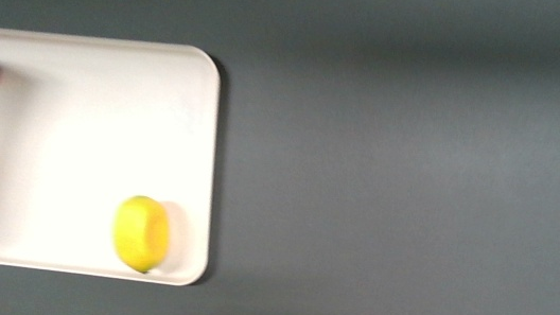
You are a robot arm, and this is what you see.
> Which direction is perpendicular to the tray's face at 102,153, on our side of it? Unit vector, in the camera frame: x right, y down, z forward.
x=-0.20, y=-0.10, z=-0.98
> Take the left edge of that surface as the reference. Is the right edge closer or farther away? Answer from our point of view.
closer
